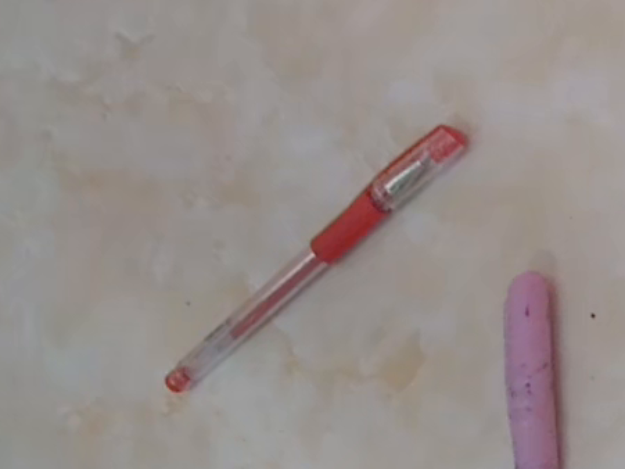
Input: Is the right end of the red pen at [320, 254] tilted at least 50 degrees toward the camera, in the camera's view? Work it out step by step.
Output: Ends: right [459, 129]; left [169, 390]
Axis, left to right (right, down, forward): x=0.63, y=-0.58, z=-0.51
Result: no
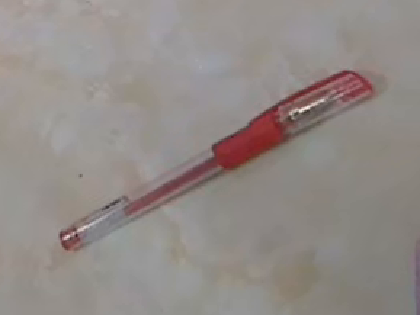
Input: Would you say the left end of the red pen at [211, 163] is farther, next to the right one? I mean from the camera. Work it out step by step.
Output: Ends: left [62, 246]; right [366, 75]
Axis, right to left (right, down, forward): x=-0.81, y=0.46, z=0.37
Result: yes
